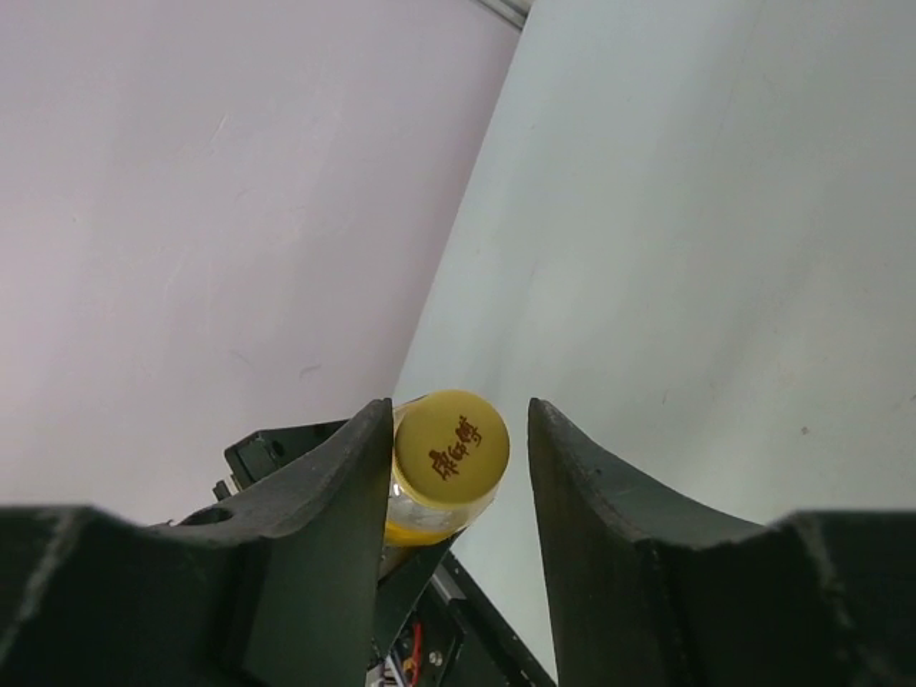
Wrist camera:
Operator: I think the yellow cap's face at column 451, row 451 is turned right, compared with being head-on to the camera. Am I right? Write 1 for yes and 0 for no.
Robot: 1
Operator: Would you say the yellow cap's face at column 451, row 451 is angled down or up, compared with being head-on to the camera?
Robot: Up
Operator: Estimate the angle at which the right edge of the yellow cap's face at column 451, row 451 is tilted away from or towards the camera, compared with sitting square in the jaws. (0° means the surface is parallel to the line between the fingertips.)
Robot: Away by 10°
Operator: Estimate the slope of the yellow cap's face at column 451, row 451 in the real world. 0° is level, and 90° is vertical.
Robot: 67°
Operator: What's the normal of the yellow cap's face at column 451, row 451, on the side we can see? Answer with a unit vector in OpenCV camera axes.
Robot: [0.16, -0.40, -0.90]
